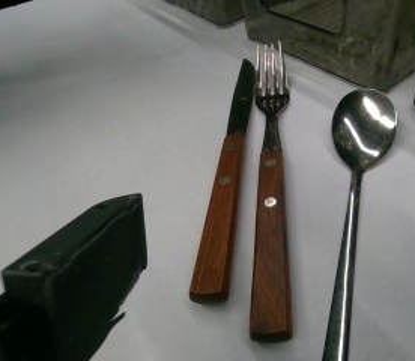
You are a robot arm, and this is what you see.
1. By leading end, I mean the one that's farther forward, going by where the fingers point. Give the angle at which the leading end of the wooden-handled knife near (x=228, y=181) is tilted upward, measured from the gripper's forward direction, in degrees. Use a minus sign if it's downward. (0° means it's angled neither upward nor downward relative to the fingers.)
28
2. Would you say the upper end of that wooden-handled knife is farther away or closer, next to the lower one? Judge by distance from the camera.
farther away
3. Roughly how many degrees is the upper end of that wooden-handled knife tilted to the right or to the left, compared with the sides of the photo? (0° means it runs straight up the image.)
right by 11 deg
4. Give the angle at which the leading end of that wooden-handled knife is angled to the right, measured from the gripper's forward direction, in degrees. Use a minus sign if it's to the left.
3
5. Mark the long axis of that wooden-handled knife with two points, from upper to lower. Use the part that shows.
(x=250, y=60) and (x=205, y=303)
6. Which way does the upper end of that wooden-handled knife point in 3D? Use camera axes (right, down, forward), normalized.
x=0.17, y=-0.72, z=0.67
